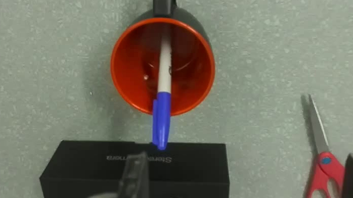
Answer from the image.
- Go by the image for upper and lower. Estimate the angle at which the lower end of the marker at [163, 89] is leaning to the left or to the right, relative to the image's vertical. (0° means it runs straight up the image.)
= Left by 4 degrees
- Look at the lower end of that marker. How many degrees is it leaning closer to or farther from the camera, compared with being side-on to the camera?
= Closer by 25 degrees
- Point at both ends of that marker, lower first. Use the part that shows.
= [159, 149] and [167, 27]
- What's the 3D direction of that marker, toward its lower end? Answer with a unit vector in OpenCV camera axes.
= [-0.05, 0.92, -0.40]
